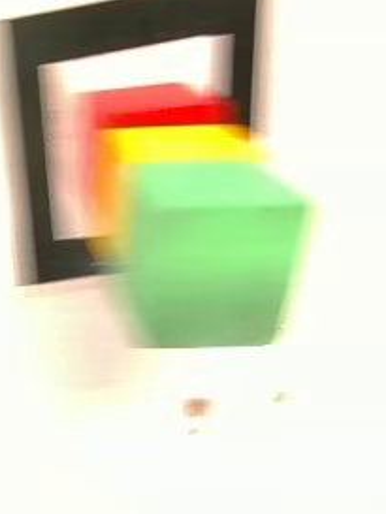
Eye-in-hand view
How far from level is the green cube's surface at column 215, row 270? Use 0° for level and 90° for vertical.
1°
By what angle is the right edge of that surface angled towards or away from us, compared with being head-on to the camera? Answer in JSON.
{"direction": "away", "degrees": 19}
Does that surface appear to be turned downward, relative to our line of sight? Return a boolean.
true
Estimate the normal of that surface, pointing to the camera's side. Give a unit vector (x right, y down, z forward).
[0.28, 0.39, -0.88]
